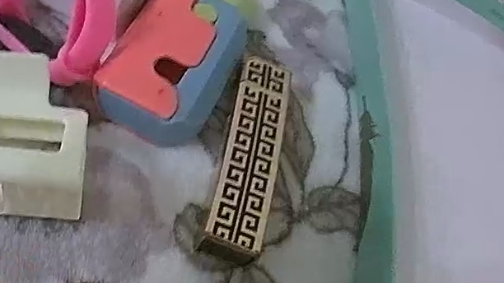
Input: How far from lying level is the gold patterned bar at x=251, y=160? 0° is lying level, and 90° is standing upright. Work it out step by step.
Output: Ends: upper x=266, y=58; lower x=229, y=260
Axis, lower to upper (right, down, forward): (0.17, -0.81, 0.56)
Up: (0.32, -0.50, -0.80)
Result: 1 deg.
